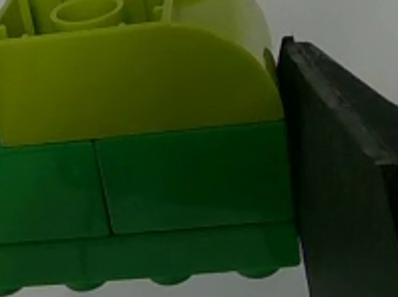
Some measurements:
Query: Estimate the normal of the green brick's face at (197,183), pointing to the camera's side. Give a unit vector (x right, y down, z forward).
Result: x=0.02, y=0.52, z=-0.85
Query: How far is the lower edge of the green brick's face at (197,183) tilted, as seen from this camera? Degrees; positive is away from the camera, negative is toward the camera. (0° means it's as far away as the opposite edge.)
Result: 34
